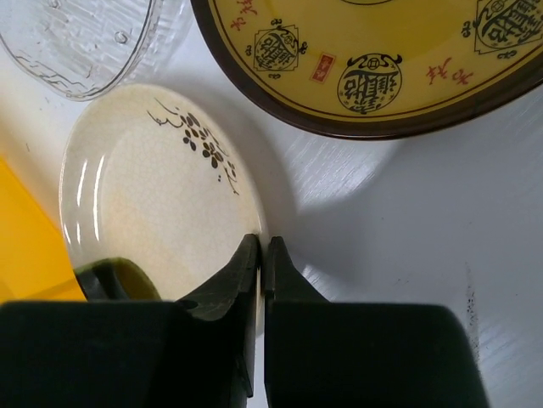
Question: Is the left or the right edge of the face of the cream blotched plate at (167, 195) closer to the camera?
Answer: right

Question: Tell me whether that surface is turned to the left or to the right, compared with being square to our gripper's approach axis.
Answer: left

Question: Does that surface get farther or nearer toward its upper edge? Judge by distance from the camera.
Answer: nearer

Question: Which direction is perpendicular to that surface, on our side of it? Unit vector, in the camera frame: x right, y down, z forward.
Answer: (-0.50, 0.20, -0.84)

